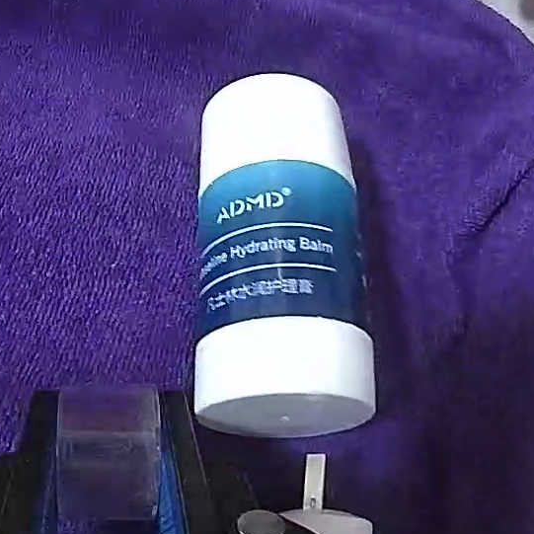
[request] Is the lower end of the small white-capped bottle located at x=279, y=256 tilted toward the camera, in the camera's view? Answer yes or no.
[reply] yes
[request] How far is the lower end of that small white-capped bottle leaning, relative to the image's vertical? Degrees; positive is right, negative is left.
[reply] 3
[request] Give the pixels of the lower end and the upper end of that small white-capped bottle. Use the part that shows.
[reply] x=282, y=437 and x=265, y=74
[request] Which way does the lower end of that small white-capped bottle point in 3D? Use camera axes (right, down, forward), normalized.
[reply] x=0.03, y=0.89, z=-0.46
